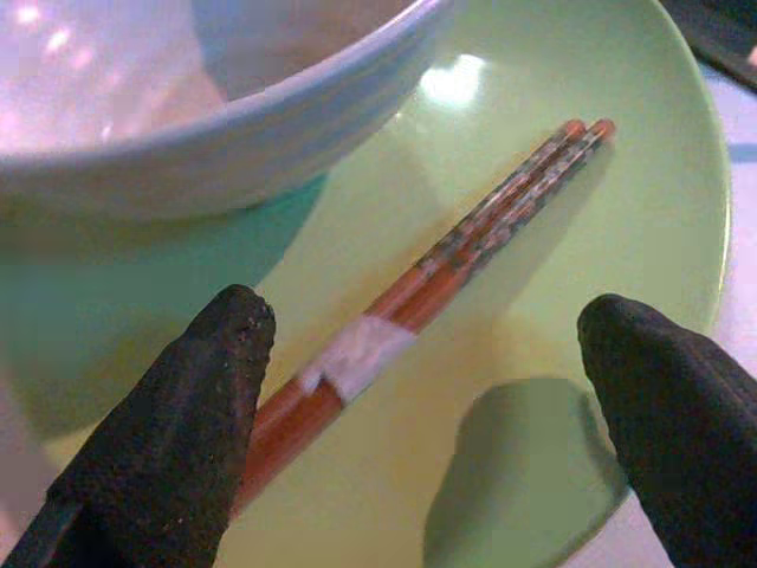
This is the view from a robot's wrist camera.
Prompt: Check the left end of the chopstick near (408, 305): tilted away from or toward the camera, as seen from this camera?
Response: toward

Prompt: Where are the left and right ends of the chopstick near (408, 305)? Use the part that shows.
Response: (217, 496) and (602, 113)

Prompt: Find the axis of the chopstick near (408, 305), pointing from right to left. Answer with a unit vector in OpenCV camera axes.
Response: [-0.69, 0.65, -0.32]

